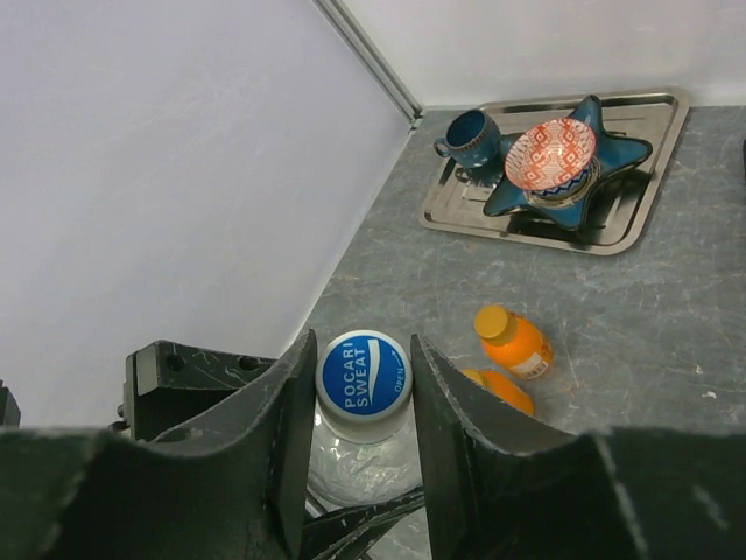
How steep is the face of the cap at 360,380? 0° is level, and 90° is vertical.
34°.

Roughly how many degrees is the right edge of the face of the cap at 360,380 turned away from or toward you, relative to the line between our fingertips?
Toward by 2°.

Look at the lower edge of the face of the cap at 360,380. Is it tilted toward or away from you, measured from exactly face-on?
Toward.

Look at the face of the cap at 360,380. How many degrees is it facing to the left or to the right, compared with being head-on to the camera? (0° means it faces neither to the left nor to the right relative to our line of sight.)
Left by 4°.

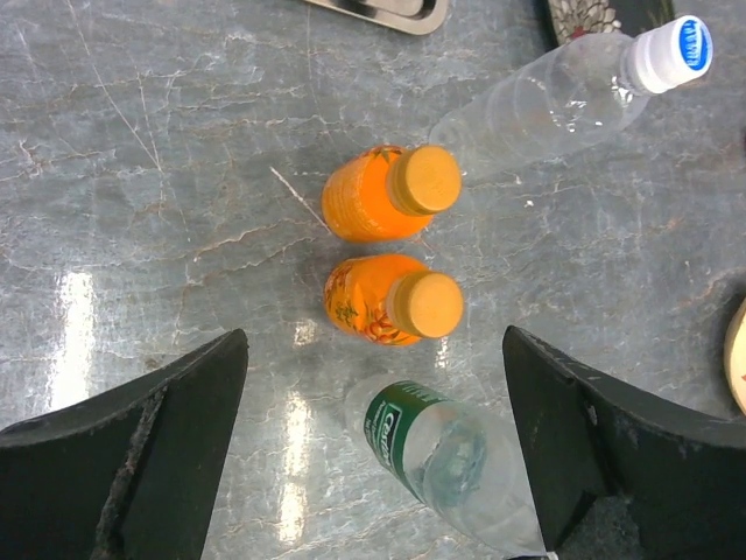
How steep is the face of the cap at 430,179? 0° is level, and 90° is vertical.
2°.

